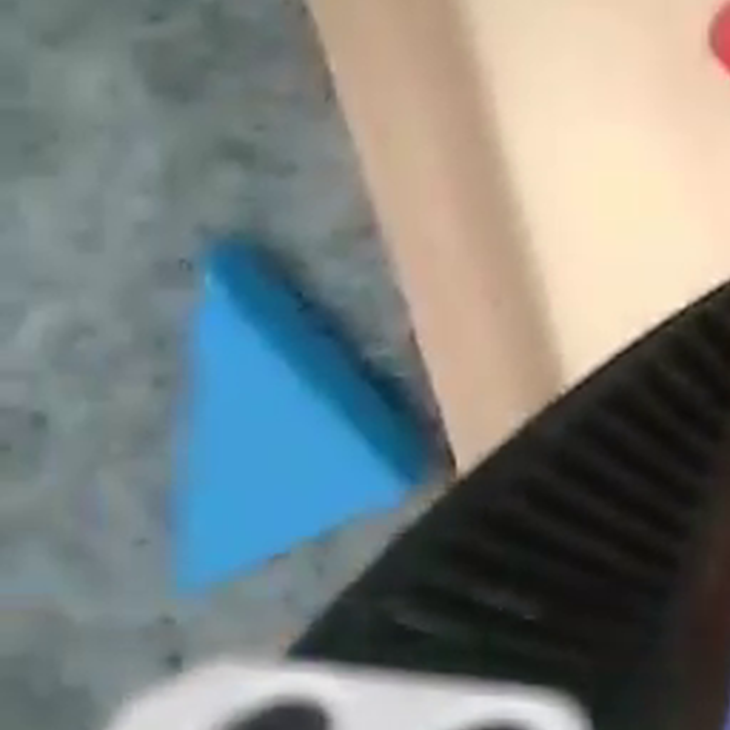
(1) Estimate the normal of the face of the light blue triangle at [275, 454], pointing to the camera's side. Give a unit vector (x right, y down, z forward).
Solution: x=-0.25, y=0.61, z=-0.75
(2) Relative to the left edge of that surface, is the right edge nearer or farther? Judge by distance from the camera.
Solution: Nearer.
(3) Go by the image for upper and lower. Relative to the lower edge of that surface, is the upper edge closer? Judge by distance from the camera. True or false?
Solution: True.
